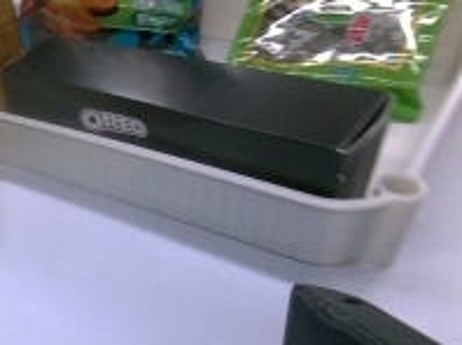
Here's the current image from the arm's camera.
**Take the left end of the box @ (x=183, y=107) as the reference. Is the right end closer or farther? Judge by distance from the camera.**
Closer

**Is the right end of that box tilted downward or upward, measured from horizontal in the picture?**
Downward

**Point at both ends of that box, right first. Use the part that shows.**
(x=383, y=151) and (x=5, y=69)

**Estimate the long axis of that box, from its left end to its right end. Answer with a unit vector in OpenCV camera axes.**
(0.91, 0.29, -0.30)

